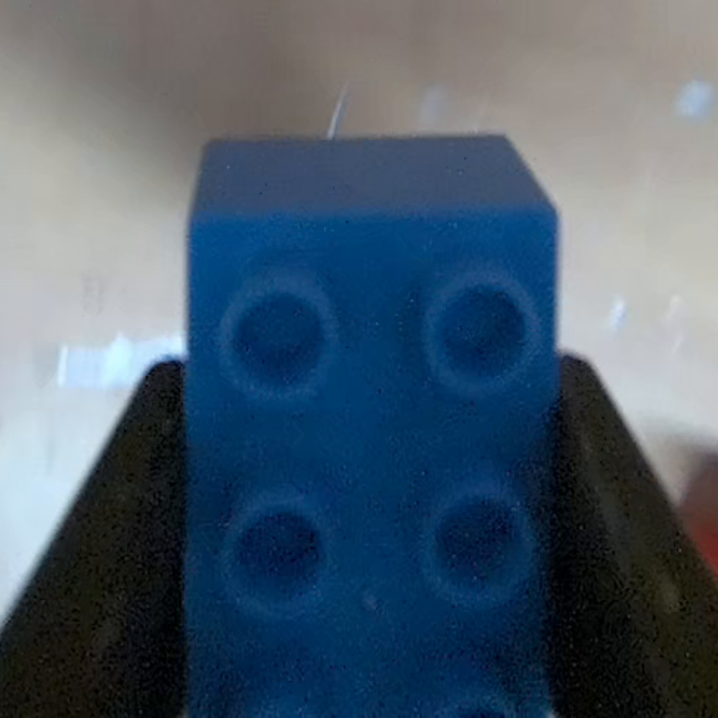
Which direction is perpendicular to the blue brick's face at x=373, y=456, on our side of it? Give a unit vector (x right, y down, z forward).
x=0.09, y=0.35, z=-0.93
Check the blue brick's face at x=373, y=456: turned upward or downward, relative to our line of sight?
Down
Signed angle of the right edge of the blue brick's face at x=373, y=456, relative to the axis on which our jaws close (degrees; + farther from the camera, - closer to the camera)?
5
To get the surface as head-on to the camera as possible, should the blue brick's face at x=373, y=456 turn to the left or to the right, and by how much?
Turn it left by 7°
